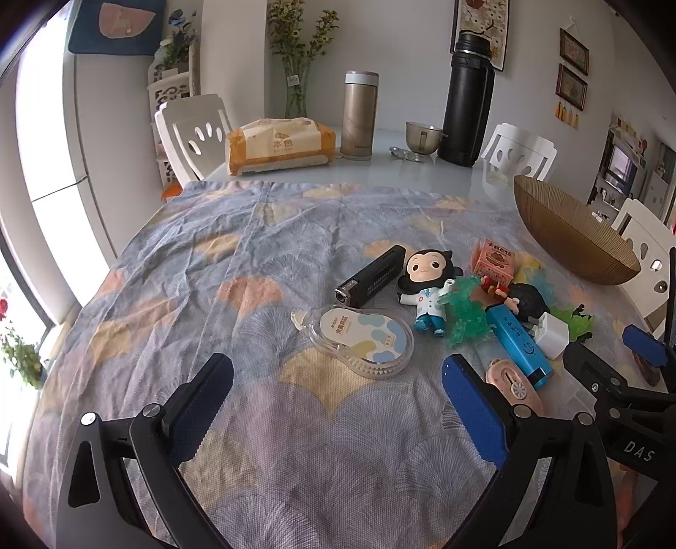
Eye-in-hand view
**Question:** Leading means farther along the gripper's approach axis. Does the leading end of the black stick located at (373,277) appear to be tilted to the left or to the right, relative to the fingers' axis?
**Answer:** right

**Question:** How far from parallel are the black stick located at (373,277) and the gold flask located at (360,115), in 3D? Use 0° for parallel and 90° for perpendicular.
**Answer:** 89°

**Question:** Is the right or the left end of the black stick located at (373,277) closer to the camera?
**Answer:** the left end

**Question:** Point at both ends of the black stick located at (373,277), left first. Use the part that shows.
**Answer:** (340,305) and (405,249)

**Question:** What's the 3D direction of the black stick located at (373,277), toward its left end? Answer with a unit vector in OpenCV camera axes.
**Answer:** (-0.65, 0.48, -0.59)

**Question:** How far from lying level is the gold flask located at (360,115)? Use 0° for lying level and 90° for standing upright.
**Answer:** 87°

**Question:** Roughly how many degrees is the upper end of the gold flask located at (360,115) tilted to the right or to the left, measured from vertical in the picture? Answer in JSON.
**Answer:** {"direction": "right", "degrees": 3}

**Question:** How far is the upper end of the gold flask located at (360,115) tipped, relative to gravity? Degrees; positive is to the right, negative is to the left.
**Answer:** -3

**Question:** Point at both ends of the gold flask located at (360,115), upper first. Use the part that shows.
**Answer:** (362,71) and (357,160)

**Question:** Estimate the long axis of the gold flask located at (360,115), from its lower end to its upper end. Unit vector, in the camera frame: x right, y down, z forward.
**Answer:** (0.03, -0.77, -0.63)

